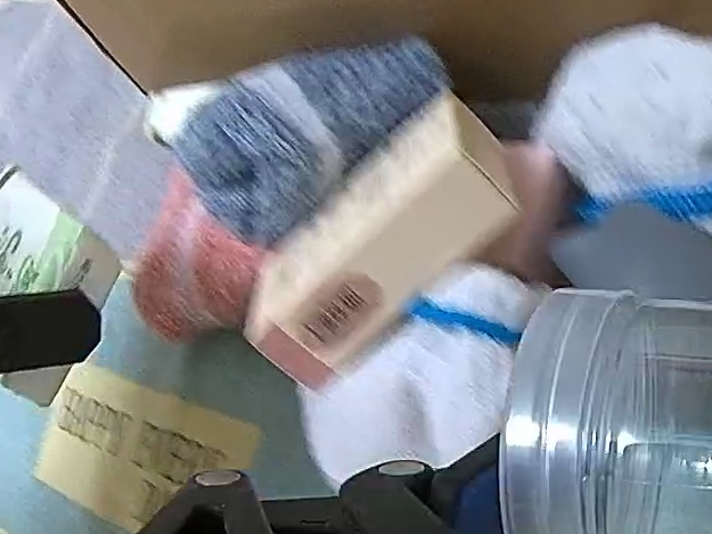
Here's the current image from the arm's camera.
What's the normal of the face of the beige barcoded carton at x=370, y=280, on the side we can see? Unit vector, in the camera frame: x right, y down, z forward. (-0.01, 0.52, -0.86)
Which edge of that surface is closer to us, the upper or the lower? upper
